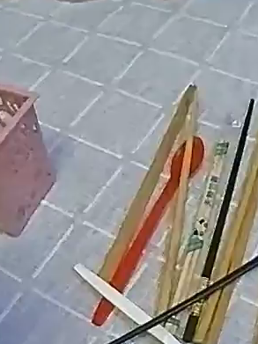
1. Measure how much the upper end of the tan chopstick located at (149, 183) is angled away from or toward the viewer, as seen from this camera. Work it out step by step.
Ends: upper (193, 85); lower (104, 280)
Axis, lower to upper (right, down, forward): (0.37, -0.74, 0.56)
Result: Away from the viewer by 36°.
